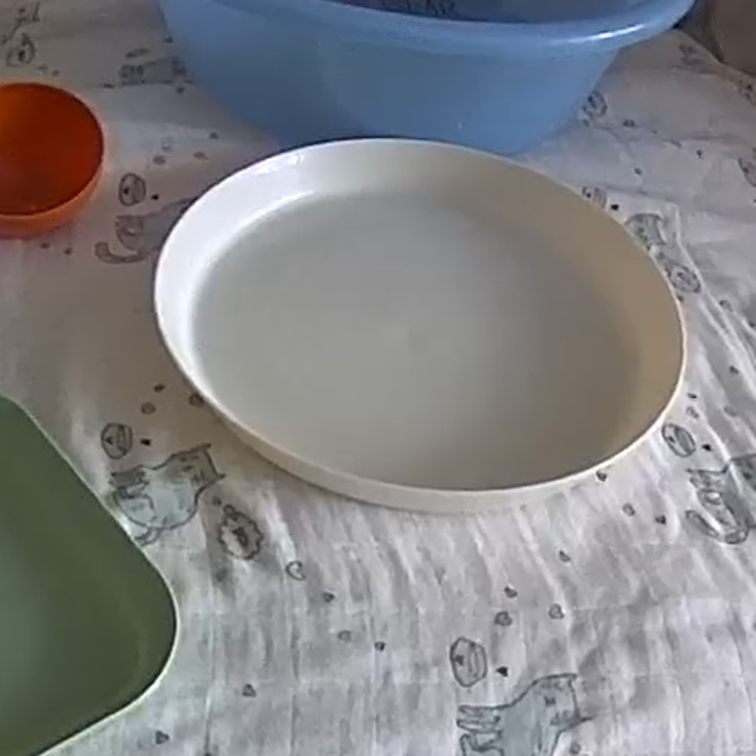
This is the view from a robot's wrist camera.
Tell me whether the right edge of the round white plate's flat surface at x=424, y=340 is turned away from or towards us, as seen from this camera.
away
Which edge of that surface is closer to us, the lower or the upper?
lower
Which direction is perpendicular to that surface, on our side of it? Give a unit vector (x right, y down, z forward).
(0.10, -0.70, -0.71)
